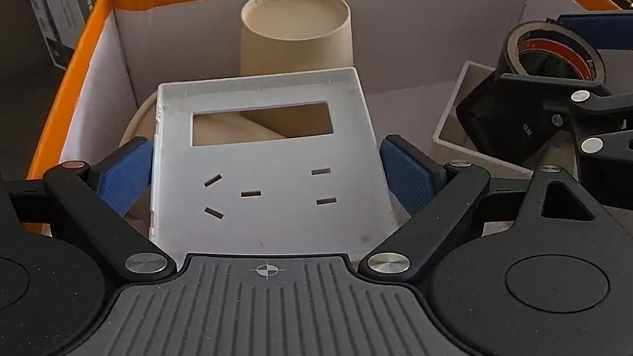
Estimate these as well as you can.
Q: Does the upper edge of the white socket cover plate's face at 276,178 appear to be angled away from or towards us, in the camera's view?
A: Away.
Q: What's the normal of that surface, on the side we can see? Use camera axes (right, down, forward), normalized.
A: x=0.04, y=-0.46, z=-0.89
